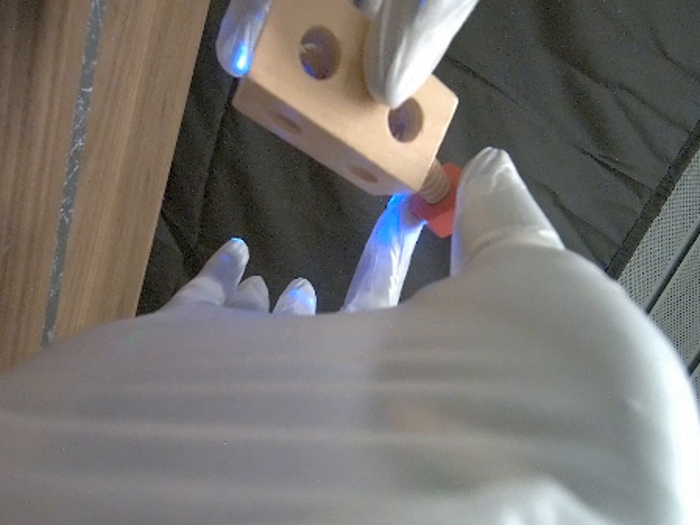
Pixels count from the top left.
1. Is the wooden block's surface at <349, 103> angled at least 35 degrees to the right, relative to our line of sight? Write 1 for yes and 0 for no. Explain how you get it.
Normal (right, down, forward): [0.32, 0.08, -0.94]
Result: 0
